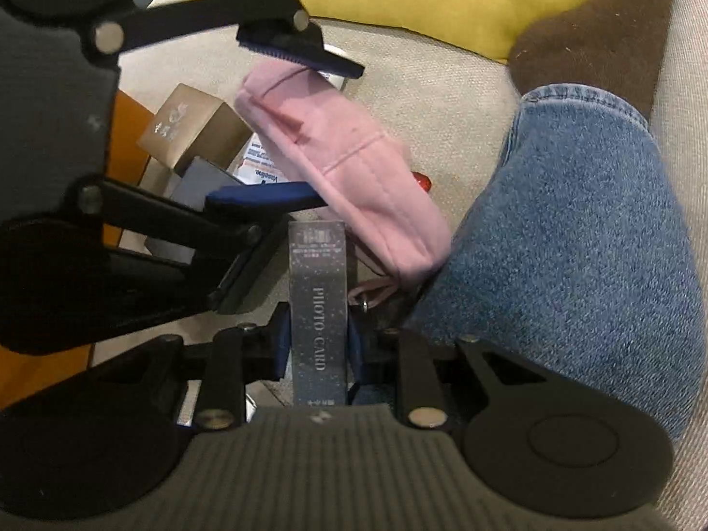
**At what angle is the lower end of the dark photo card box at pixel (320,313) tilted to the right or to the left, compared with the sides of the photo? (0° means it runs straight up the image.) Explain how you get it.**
Ends: lower (318,406); upper (323,220)
Result: 2° left

